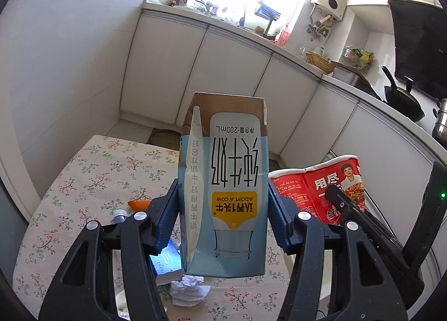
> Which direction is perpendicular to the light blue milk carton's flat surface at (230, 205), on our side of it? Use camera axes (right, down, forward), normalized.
x=-0.02, y=-0.24, z=-0.97
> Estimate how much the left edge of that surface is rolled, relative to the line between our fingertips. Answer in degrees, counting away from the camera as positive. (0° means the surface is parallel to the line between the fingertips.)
2
